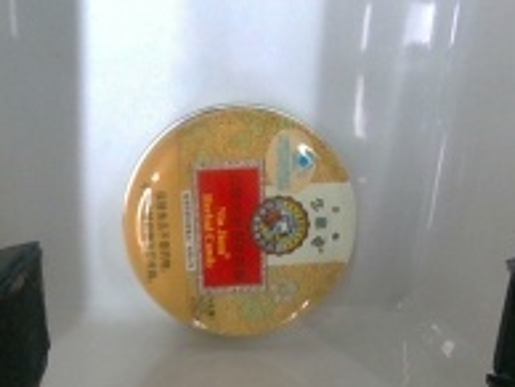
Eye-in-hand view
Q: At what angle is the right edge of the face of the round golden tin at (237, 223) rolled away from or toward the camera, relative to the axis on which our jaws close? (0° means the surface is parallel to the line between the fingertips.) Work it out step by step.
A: Normal (right, down, forward): x=0.11, y=0.14, z=-0.98
Line between the fingertips: x=1.00, y=0.01, z=0.08
Result: 2° away from the camera
